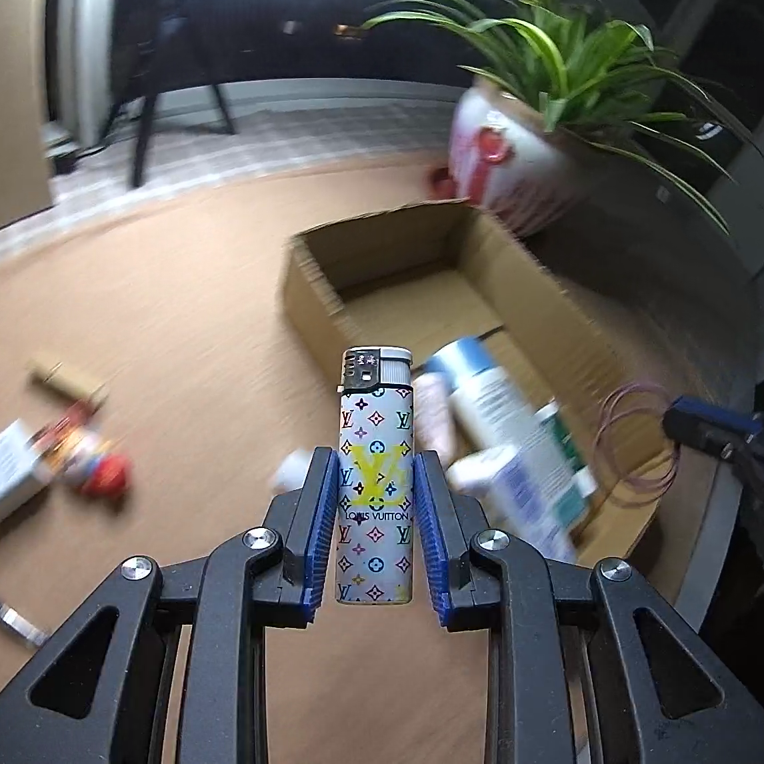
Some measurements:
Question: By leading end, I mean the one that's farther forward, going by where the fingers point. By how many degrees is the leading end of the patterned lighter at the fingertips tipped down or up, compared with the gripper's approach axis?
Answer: Up by 49°.

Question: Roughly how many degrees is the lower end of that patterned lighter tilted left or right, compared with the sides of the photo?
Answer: Left by 1°.

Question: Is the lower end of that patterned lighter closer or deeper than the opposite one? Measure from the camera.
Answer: Closer.

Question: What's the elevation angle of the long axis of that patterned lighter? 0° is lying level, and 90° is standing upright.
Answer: 9°.

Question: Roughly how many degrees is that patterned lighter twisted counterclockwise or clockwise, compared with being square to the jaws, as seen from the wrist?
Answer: Clockwise by 1°.

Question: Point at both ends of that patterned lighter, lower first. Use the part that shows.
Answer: (373, 604) and (377, 346)

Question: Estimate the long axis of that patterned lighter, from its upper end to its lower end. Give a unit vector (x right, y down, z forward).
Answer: [-0.01, 0.93, -0.36]

